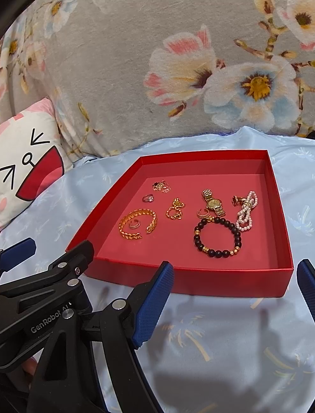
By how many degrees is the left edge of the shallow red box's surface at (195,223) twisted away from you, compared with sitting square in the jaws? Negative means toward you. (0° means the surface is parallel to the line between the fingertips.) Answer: 2
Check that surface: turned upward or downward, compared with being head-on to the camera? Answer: upward
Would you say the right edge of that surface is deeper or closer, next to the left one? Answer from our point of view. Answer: closer
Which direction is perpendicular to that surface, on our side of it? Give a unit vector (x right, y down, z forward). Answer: (-0.28, -0.78, -0.56)
